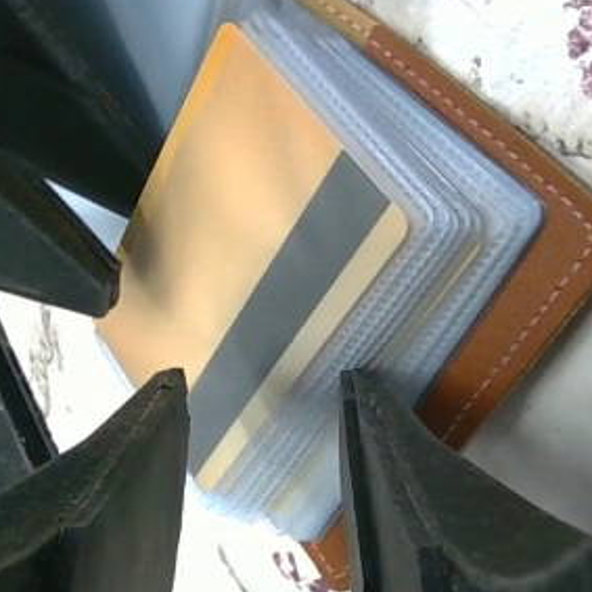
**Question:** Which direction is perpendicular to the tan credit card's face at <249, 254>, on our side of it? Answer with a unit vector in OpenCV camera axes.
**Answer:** x=-0.69, y=0.21, z=-0.69

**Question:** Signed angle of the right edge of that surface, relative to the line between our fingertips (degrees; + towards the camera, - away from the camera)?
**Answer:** 43

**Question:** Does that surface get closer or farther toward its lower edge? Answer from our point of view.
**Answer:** Farther

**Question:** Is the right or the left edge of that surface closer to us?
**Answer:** Right

